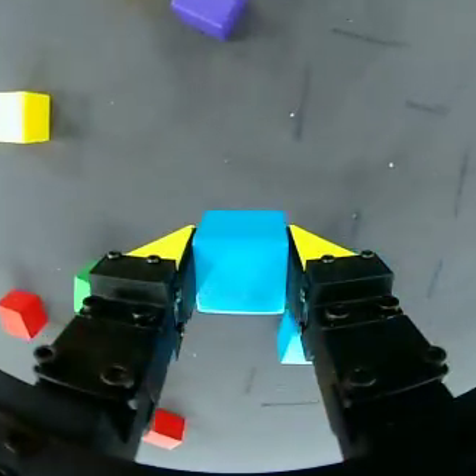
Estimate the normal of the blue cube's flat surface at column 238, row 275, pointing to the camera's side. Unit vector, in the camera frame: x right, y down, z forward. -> x=-0.08, y=0.41, z=-0.91
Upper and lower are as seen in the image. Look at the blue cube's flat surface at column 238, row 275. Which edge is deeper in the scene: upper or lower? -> Lower.
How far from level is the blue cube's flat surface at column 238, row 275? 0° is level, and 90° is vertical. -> 4 deg.
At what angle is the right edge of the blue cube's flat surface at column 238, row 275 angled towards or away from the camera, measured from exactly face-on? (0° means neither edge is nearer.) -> Towards by 5 deg.
